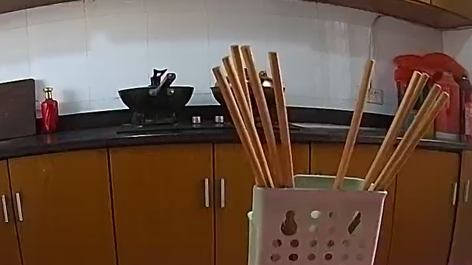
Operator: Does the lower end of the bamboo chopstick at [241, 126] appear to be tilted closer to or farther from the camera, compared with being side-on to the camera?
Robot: Farther.
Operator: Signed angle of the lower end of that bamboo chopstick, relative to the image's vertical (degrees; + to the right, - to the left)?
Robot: 22
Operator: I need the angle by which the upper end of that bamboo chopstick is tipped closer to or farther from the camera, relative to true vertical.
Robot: 26° closer.
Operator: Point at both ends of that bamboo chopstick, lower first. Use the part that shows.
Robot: [264, 187] and [215, 67]
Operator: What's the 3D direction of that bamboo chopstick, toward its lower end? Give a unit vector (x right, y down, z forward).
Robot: [0.33, 0.83, 0.45]
